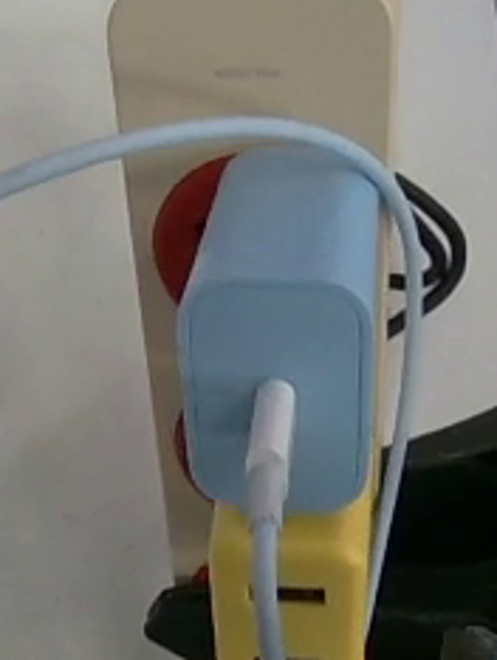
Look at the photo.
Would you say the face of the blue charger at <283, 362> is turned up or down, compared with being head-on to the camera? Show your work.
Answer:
Normal (right, down, forward): x=-0.10, y=0.47, z=-0.88
Result: Down
